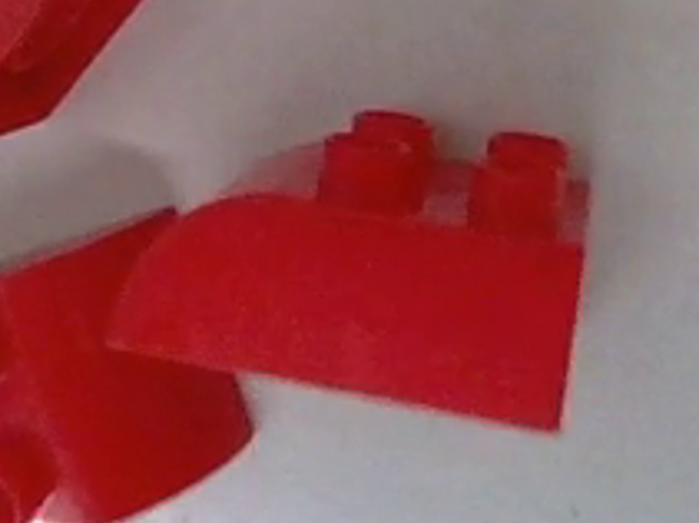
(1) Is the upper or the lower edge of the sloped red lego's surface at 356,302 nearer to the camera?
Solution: upper
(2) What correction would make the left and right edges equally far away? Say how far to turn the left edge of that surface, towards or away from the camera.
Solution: turn it 11 degrees towards the camera
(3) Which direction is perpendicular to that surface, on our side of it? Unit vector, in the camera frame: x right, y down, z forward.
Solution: x=-0.19, y=0.24, z=-0.95
